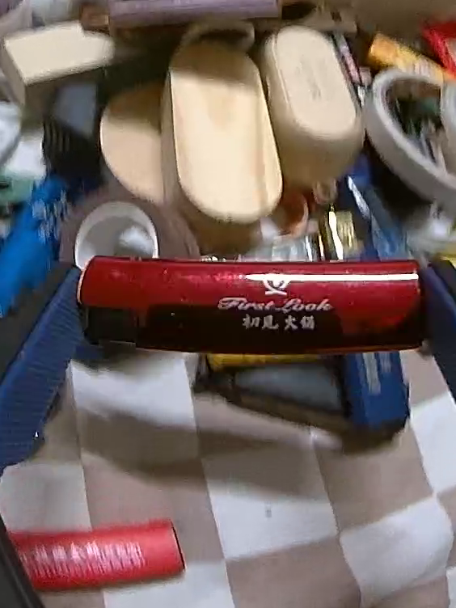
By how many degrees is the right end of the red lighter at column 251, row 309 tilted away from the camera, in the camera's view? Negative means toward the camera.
-2
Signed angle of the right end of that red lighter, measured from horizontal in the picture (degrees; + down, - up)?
0
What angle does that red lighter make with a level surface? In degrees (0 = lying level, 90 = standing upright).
15 deg
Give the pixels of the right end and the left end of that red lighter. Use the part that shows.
column 424, row 303 and column 78, row 300
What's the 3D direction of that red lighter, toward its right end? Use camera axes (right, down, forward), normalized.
x=1.00, y=0.02, z=-0.08
